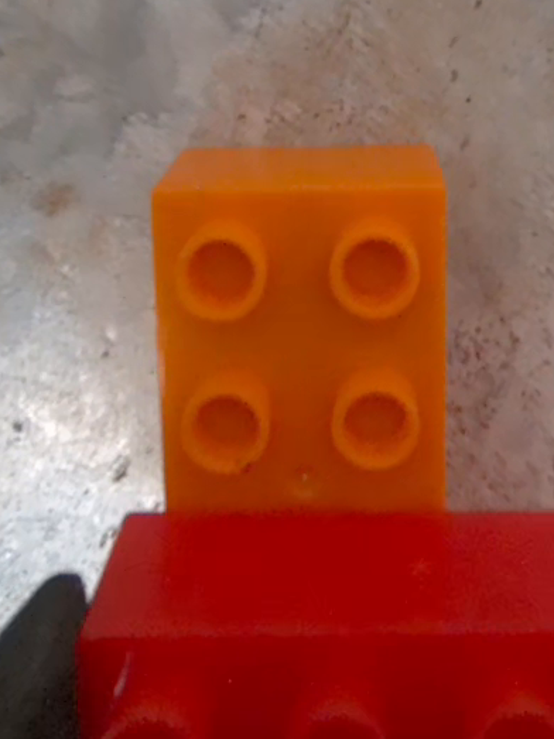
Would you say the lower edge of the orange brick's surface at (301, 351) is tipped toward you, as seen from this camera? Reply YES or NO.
NO
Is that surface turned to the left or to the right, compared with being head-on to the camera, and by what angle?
5° to the left
